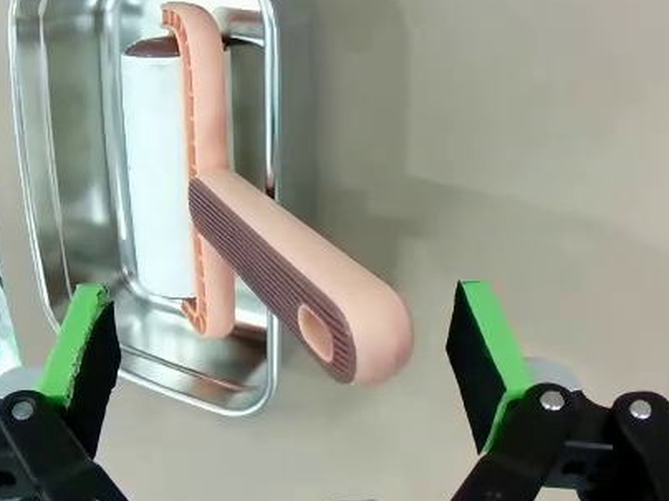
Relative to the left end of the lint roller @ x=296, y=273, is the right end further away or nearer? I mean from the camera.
Nearer
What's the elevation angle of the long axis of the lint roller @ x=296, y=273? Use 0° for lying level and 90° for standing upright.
36 degrees
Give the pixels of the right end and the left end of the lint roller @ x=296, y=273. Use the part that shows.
x=402, y=367 and x=192, y=178
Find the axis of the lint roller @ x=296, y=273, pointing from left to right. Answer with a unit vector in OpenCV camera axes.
x=0.54, y=0.41, z=-0.74
